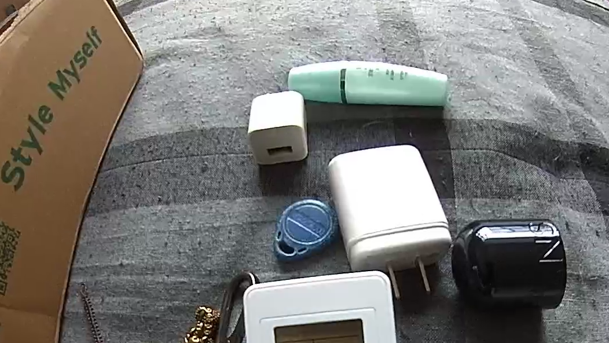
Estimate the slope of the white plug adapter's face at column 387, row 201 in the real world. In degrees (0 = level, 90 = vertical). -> 1 degree
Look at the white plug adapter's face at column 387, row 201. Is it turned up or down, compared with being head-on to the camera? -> up
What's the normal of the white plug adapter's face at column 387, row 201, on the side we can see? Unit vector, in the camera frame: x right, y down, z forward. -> (-0.14, -0.59, -0.80)
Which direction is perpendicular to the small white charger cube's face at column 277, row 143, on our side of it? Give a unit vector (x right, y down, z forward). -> (-0.02, 0.67, -0.74)
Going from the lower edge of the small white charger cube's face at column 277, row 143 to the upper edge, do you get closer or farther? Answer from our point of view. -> closer
